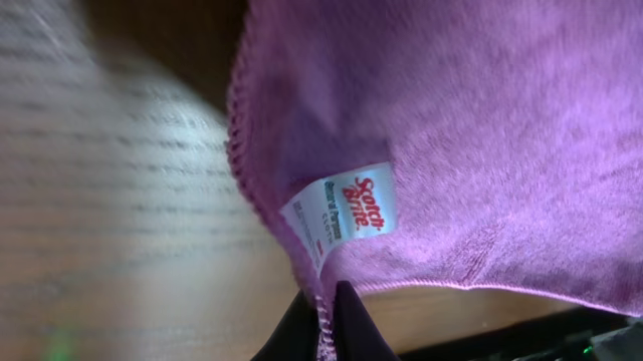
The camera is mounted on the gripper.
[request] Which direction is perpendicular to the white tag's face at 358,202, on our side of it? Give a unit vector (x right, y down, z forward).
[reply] x=0.24, y=0.57, z=-0.78
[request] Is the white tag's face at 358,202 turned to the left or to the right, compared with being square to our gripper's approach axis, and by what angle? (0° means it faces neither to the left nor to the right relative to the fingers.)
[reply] 15 degrees right
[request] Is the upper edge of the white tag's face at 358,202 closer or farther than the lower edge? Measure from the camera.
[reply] closer
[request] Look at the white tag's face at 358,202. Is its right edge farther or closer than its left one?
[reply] farther
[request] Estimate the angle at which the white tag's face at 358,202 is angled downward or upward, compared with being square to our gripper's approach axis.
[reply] 10 degrees down
